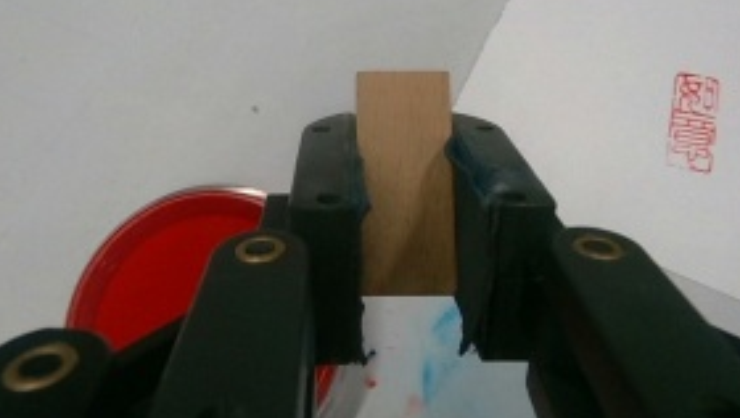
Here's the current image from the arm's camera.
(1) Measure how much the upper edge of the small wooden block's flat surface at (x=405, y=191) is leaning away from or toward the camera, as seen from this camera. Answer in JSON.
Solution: {"direction": "toward", "degrees": 1}
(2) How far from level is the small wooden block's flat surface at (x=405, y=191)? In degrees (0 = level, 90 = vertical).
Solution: 21 degrees.
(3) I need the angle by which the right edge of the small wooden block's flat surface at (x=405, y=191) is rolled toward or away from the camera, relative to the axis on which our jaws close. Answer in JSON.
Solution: {"direction": "away", "degrees": 2}
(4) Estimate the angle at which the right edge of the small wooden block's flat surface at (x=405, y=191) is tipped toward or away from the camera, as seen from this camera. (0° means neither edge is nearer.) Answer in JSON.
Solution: {"direction": "away", "degrees": 6}
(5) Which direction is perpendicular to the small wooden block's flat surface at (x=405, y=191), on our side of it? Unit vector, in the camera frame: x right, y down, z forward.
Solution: [0.04, 0.05, -1.00]
